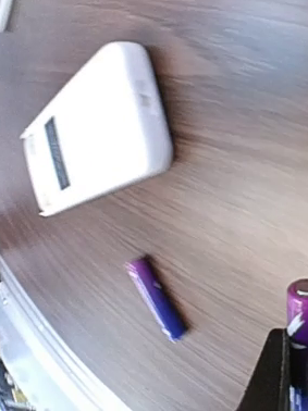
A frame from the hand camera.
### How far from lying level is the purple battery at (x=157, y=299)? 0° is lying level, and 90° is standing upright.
3°

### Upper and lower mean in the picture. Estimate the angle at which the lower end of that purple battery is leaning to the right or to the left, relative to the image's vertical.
32° right

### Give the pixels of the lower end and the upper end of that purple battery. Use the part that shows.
(x=181, y=337) and (x=133, y=260)

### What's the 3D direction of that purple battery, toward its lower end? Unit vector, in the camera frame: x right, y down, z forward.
[0.47, 0.87, -0.14]

